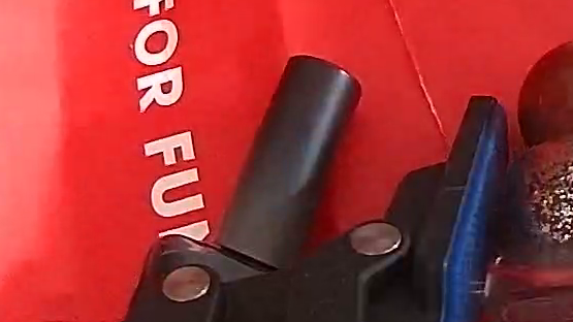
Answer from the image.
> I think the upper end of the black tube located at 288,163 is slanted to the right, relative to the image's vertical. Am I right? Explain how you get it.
Ends: upper 328,61; lower 253,267
Result: Yes
